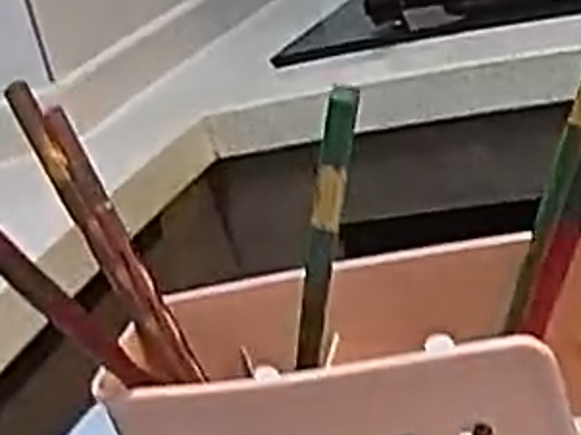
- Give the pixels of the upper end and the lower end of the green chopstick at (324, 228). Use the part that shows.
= (345, 87) and (306, 371)
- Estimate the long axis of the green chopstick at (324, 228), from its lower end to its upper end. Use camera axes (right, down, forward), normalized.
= (0.08, -0.76, -0.64)
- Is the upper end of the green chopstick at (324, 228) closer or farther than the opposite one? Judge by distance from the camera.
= Closer.
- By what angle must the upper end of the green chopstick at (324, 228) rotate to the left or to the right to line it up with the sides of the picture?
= Turn it to the left by 8 degrees.
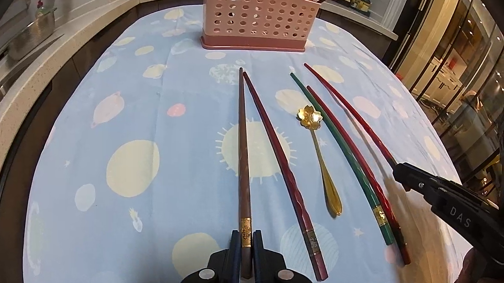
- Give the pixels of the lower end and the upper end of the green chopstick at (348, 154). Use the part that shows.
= (391, 244) and (290, 73)
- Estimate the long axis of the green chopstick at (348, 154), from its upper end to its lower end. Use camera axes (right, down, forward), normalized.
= (0.31, 0.75, -0.58)
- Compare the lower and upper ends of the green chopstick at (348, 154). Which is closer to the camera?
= The lower end.
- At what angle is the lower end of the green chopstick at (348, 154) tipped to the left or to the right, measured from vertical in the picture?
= To the right by 31 degrees.
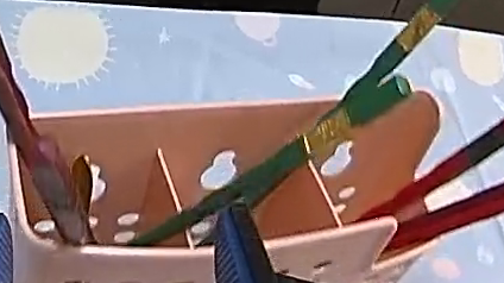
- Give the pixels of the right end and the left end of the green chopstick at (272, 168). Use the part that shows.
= (406, 78) and (134, 252)
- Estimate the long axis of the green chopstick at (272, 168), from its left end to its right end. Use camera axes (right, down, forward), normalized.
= (0.67, -0.46, -0.59)
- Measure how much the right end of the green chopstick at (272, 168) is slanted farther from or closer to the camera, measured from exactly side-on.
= Closer to the camera by 38 degrees.
